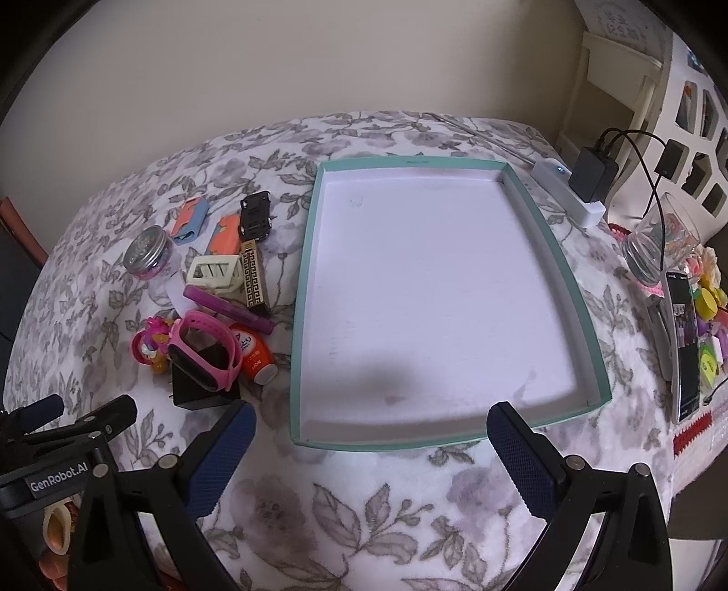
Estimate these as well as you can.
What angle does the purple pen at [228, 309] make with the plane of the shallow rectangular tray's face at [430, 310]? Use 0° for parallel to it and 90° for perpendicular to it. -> 27 degrees
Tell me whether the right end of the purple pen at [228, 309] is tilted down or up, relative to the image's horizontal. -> down
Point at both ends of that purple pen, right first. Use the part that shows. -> [273, 329] and [184, 288]
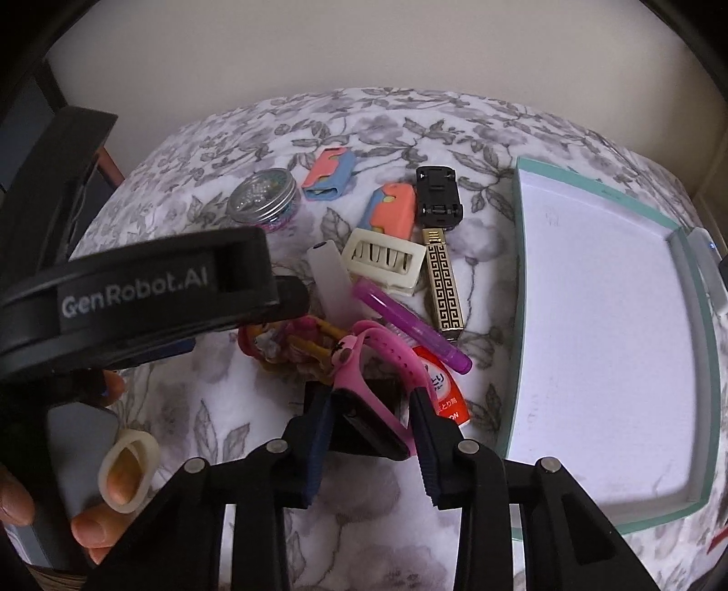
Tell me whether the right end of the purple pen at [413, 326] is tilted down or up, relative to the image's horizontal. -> down
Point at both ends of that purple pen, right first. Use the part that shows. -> [469, 370] and [355, 282]
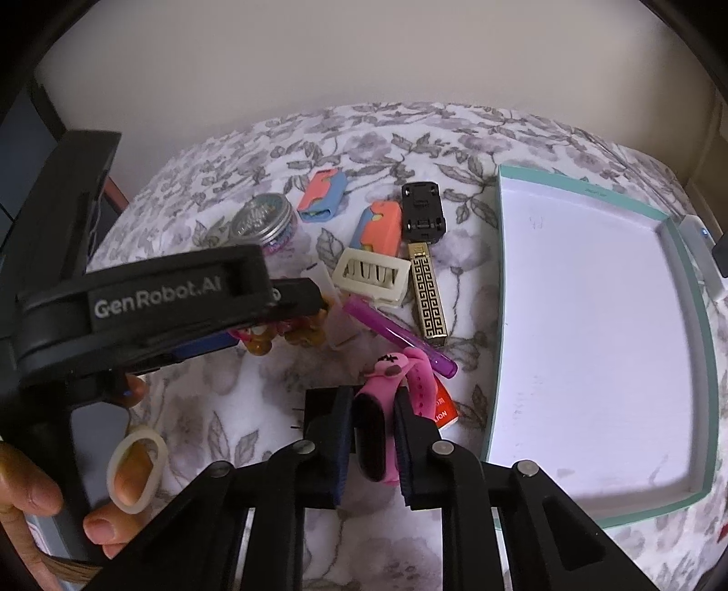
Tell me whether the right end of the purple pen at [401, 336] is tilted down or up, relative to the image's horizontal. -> down
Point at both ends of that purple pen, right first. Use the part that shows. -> [457, 370] and [344, 302]
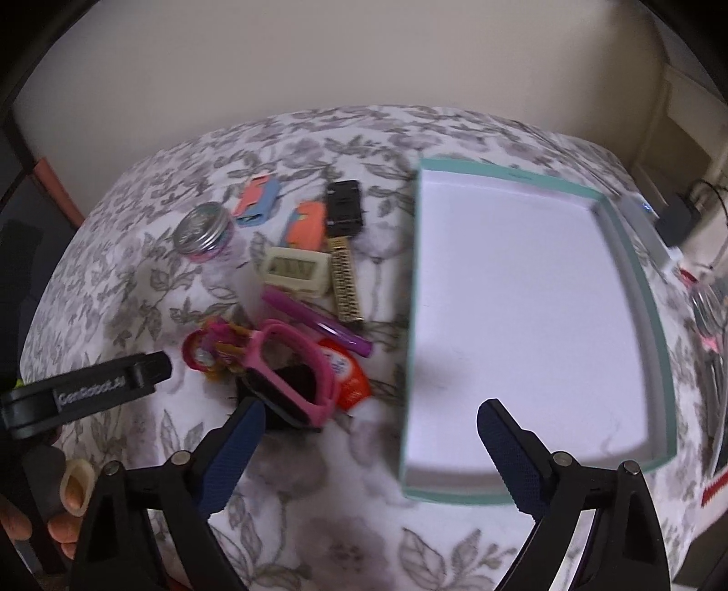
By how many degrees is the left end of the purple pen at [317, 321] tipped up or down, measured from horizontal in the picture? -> 30 degrees up
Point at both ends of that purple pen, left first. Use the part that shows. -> [263, 290] and [371, 352]
